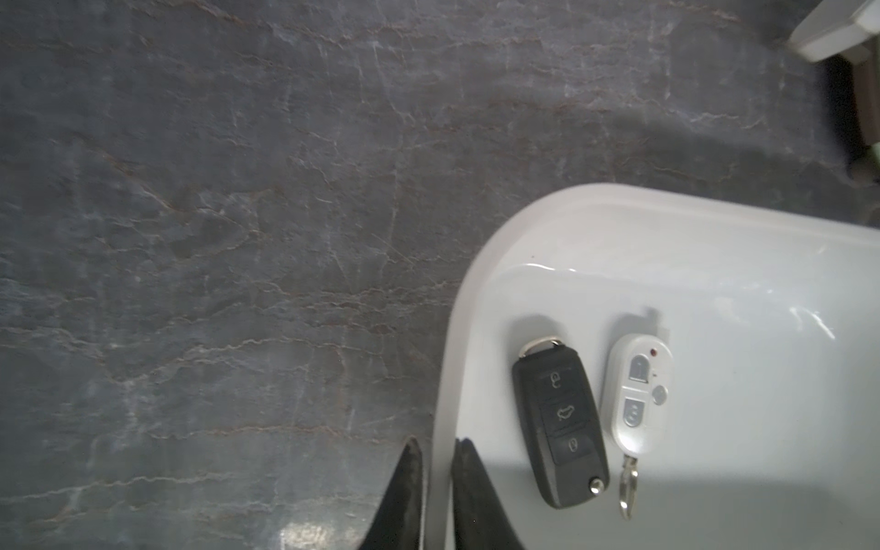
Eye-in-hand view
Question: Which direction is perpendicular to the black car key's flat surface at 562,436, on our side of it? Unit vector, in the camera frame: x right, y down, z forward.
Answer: (0.08, -0.08, -0.99)

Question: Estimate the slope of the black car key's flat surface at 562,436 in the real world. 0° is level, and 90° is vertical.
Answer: 3 degrees

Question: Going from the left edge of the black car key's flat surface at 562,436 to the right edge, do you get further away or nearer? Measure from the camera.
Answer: further away

